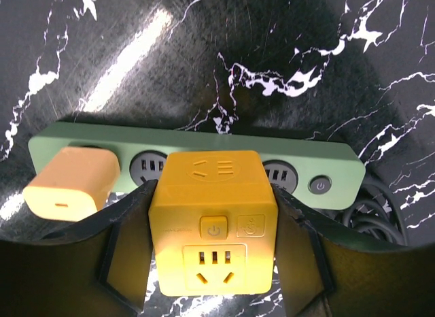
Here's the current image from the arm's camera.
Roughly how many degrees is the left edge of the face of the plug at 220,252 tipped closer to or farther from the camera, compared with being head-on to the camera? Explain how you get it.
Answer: Normal (right, down, forward): [0.02, 0.33, -0.94]
Result: 2 degrees closer
